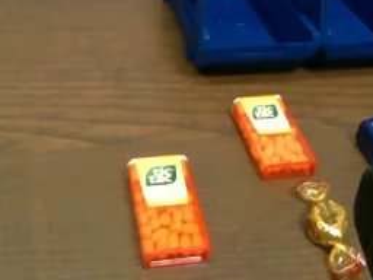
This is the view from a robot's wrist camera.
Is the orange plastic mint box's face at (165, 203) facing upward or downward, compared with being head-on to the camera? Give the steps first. Normal (right, down, forward): [0.08, -0.64, -0.76]
Result: Up
